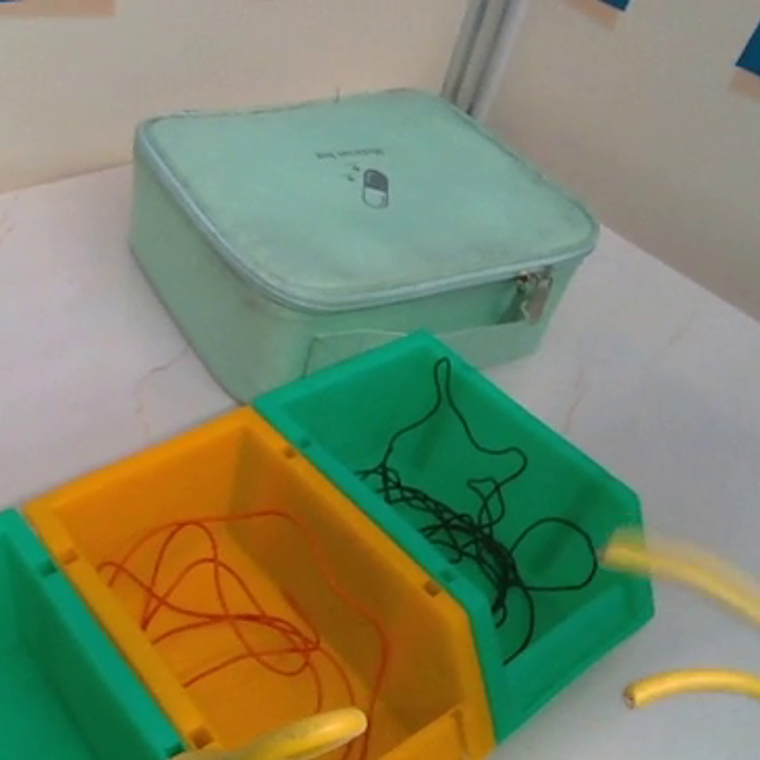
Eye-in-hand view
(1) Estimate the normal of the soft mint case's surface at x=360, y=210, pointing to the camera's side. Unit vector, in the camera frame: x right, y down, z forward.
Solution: x=0.26, y=-0.73, z=-0.63
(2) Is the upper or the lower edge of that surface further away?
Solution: upper
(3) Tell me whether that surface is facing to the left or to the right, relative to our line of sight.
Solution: right
